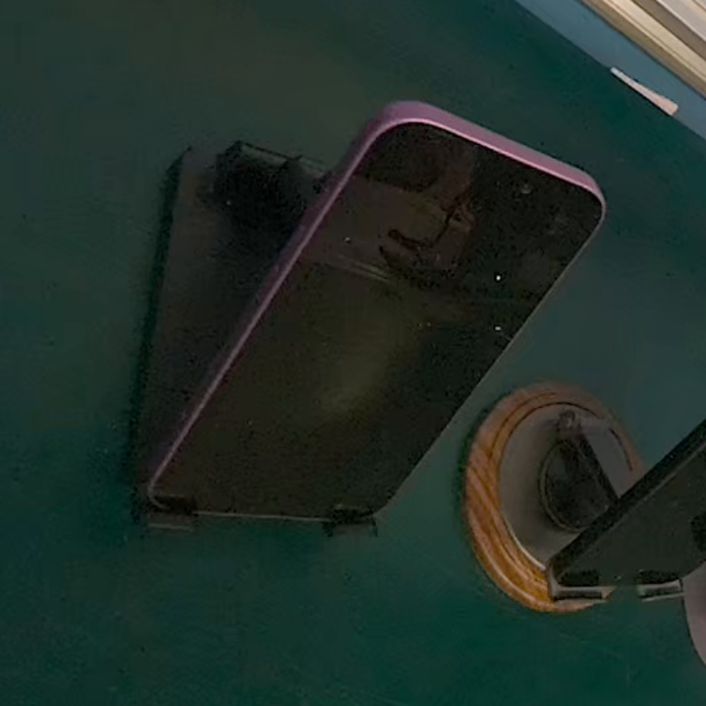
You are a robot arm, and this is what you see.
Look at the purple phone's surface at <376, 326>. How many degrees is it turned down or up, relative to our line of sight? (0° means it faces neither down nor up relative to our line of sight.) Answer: down by 45°
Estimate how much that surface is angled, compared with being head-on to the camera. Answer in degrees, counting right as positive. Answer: 10
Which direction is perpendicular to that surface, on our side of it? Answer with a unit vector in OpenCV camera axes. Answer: (0.12, 0.72, -0.68)
